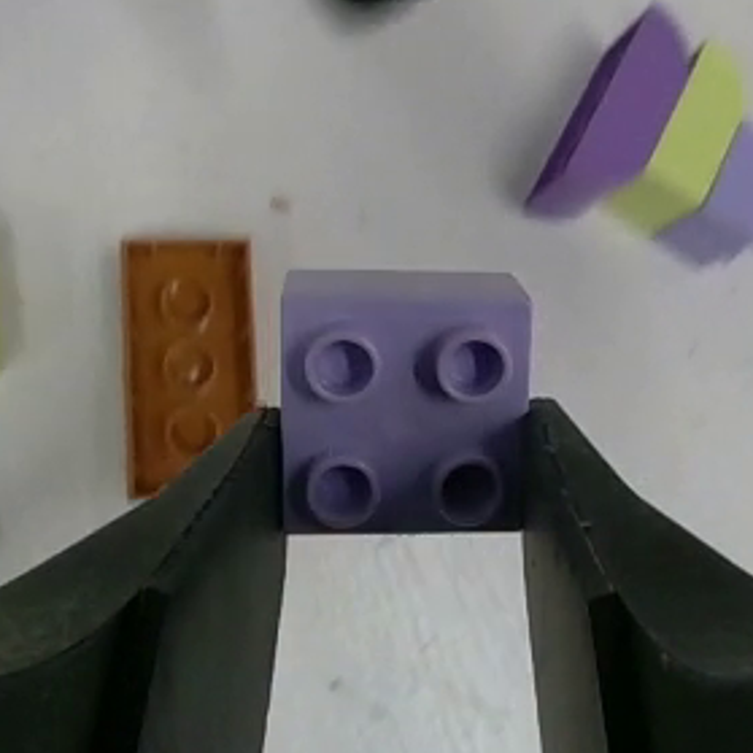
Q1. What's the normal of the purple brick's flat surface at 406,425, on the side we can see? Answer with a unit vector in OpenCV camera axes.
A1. x=0.08, y=0.15, z=-0.98

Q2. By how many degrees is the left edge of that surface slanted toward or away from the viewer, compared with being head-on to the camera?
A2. 6 degrees toward

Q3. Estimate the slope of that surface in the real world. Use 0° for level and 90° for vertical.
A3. 20 degrees

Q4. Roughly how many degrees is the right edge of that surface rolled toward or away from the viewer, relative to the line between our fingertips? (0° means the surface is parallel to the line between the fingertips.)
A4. 9 degrees away

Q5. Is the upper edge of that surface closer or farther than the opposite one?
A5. Closer

